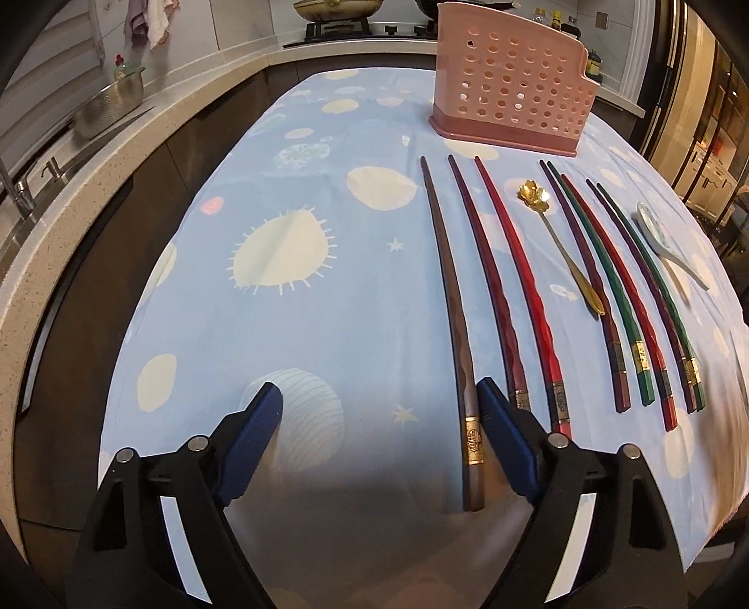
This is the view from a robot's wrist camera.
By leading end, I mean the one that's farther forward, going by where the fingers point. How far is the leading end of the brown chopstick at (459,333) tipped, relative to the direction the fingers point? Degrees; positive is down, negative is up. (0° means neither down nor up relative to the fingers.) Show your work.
Ends: upper (422,157); lower (474,511)
Axis, lower to upper (right, down, forward): x=0.00, y=-0.84, z=0.54
Fingers: x=-0.01, y=-0.27, z=0.96
Result: -42

